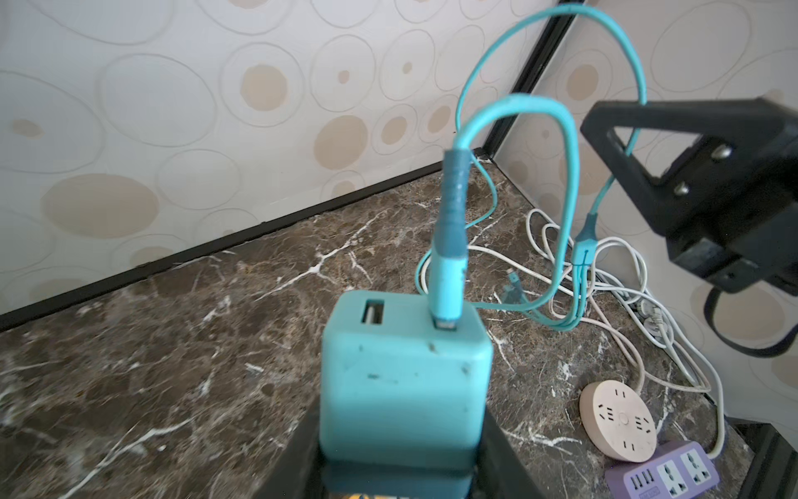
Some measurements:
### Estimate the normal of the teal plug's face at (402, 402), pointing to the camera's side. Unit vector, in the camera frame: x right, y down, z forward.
[-0.02, 0.22, -0.97]

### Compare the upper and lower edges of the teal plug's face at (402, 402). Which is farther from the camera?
Lower.

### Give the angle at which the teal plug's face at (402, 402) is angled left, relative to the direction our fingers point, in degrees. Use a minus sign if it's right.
3

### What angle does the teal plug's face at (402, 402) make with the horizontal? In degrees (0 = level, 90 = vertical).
46°.

